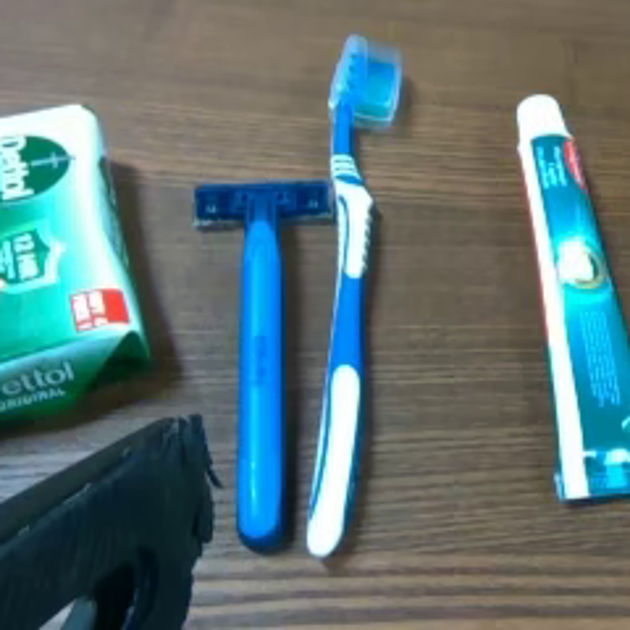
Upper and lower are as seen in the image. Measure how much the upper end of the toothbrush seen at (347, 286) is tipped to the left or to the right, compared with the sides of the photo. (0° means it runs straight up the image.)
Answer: Right by 3 degrees.
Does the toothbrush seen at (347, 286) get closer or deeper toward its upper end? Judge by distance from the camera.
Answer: Deeper.
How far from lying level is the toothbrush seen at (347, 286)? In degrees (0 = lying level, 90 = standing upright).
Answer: 0 degrees.
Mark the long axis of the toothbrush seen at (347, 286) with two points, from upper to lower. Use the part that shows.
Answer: (360, 38) and (335, 557)
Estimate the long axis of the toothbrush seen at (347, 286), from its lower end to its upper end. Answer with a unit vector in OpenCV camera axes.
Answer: [0.04, -0.83, 0.55]
